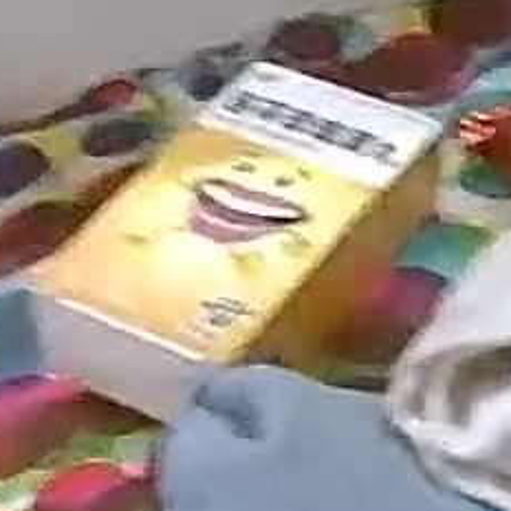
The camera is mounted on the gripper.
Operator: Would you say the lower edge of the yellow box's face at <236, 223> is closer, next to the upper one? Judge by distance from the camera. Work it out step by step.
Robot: Normal (right, down, forward): (-0.07, -0.70, -0.71)
Result: yes
